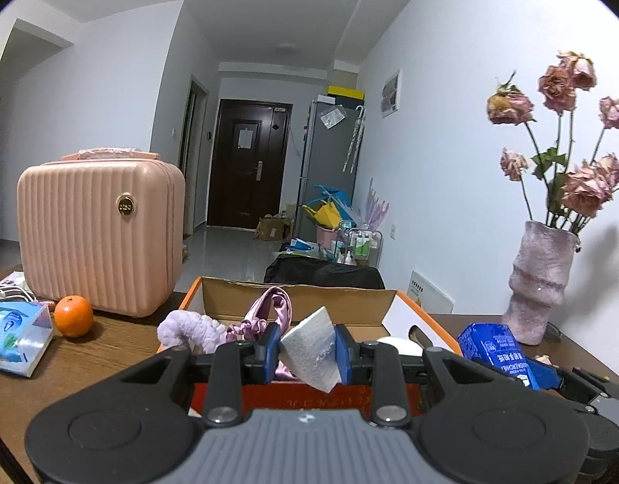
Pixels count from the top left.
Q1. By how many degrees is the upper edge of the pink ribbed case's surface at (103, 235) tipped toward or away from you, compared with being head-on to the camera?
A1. toward me by 15°

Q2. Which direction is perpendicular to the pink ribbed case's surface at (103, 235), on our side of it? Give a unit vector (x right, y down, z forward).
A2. x=0.13, y=0.23, z=-0.96

